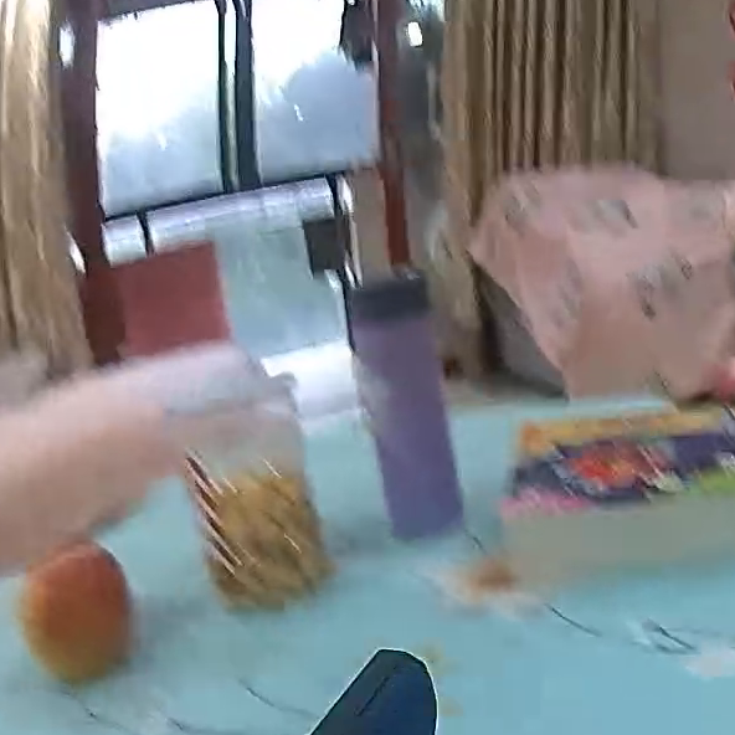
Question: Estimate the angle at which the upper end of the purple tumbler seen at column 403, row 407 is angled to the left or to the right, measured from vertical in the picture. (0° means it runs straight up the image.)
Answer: to the left by 10 degrees

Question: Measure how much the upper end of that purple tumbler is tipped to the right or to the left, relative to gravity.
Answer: to the right by 1 degree

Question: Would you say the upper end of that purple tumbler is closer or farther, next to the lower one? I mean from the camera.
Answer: closer

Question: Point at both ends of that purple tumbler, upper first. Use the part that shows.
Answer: column 385, row 278 and column 428, row 535

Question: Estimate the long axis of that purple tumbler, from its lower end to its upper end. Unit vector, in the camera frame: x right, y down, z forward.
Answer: (-0.17, -0.96, -0.23)

